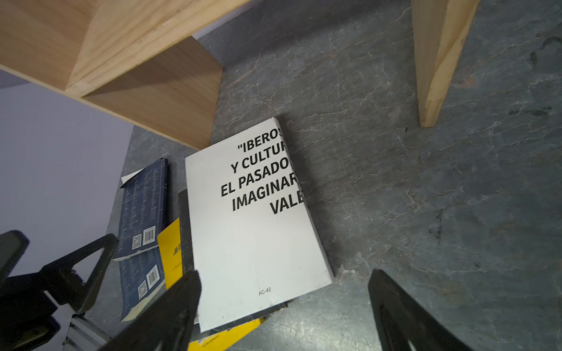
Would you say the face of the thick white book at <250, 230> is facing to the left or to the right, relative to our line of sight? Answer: Left
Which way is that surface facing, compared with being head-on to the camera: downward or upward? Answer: Up
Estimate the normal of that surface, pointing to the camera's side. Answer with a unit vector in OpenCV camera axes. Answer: (-0.27, -0.37, -0.89)
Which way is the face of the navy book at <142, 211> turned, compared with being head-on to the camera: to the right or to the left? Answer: Left
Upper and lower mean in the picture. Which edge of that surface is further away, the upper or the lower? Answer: Upper
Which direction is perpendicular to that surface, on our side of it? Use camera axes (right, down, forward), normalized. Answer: (-0.37, -0.32, -0.87)
